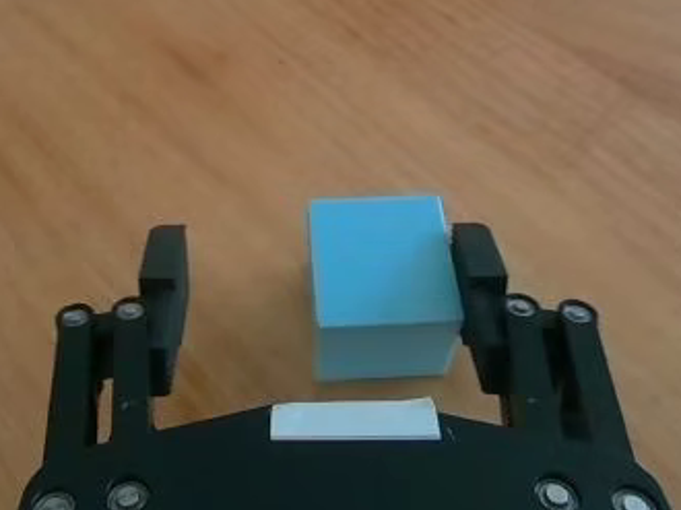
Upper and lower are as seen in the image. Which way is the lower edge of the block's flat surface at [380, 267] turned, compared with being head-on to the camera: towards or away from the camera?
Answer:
Towards.
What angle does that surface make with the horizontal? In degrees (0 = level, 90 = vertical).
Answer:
0 degrees.
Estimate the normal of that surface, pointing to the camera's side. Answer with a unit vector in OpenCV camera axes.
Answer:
[0.04, -0.47, -0.88]
